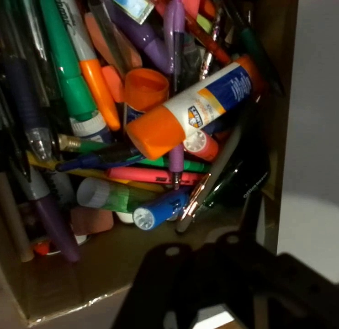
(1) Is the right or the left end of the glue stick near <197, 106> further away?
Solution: The right end
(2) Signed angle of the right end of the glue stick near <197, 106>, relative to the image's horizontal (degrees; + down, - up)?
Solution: -33
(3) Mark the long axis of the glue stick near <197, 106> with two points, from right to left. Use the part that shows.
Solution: <256, 68> and <136, 146>
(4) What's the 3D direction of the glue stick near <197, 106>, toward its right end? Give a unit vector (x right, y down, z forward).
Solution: (0.78, -0.60, 0.18)
